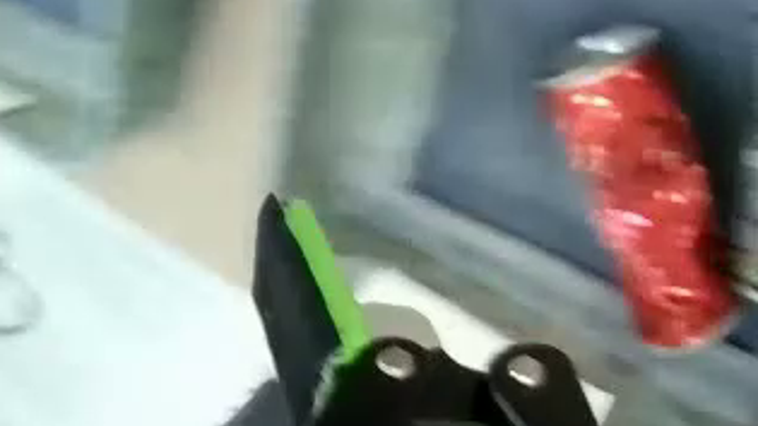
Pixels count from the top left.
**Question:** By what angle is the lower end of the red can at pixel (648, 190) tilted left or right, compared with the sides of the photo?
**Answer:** Right by 18 deg

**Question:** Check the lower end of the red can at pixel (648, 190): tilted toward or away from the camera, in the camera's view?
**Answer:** Away

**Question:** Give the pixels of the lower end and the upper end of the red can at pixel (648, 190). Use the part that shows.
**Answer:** (693, 349) and (589, 35)

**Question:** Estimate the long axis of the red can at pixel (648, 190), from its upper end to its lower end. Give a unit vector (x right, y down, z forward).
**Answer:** (0.41, 0.87, 0.26)

